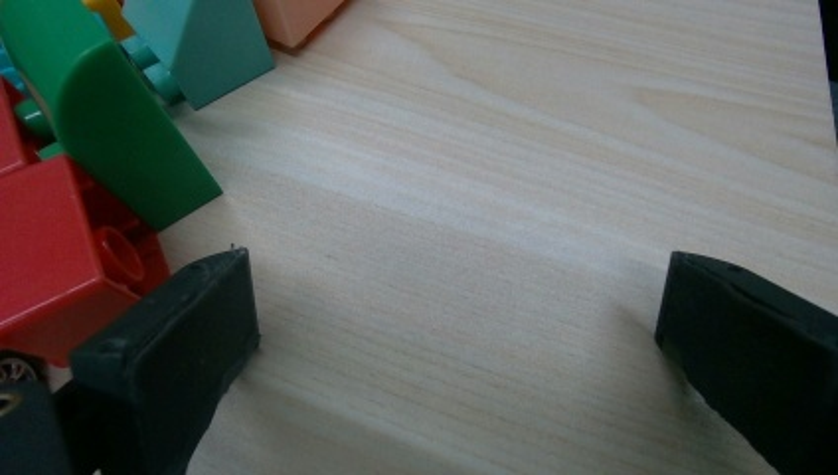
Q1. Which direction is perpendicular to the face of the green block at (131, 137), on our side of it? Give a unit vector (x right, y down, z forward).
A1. x=0.65, y=0.67, z=-0.34

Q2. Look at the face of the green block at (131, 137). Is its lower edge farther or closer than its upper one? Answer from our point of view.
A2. Farther.

